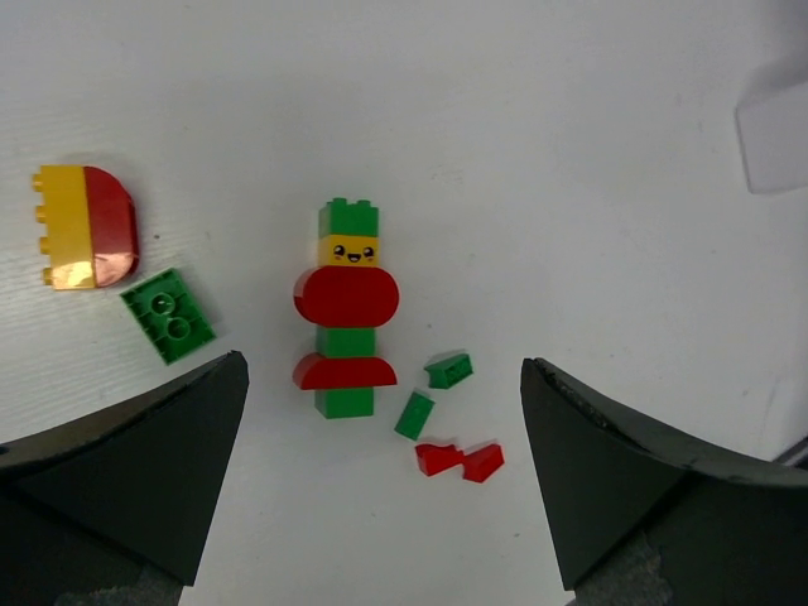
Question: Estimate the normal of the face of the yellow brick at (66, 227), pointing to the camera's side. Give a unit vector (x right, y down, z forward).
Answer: (0.34, 0.05, -0.94)

